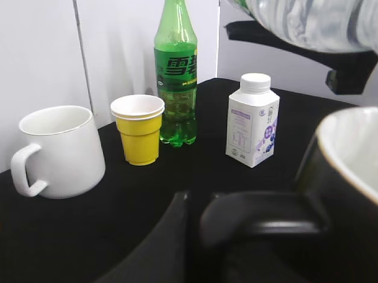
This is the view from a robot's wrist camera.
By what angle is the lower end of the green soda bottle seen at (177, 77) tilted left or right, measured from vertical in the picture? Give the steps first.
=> Ends: lower (180, 147); upper (174, 0)
Result: 3° right.
